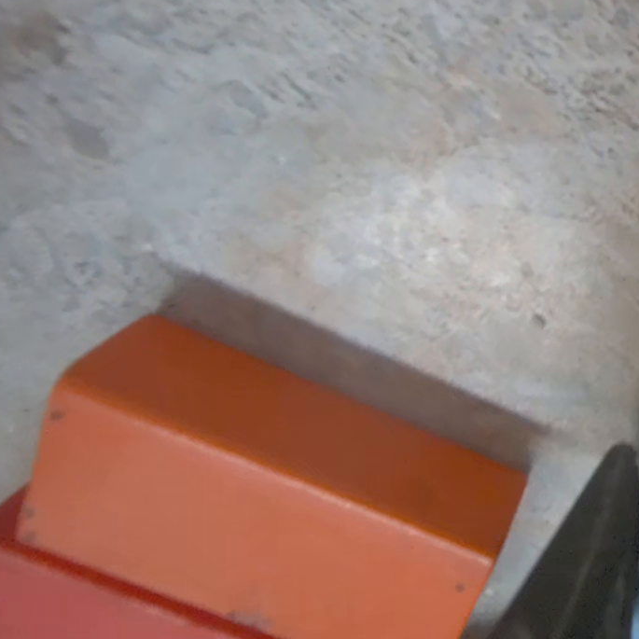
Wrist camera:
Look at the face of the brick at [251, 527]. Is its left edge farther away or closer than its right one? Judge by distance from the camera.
farther away

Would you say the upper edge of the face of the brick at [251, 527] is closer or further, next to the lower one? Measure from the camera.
closer

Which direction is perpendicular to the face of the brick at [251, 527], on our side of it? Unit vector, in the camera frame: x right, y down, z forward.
(-0.51, 0.51, -0.69)

